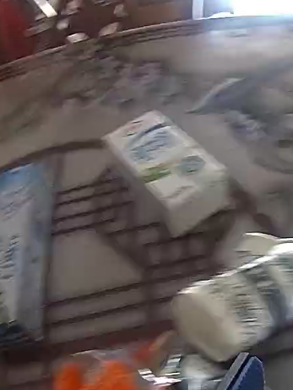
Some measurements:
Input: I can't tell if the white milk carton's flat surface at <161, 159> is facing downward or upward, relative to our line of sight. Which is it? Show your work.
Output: Normal (right, down, forward): [-0.21, -0.68, -0.70]
Result: upward
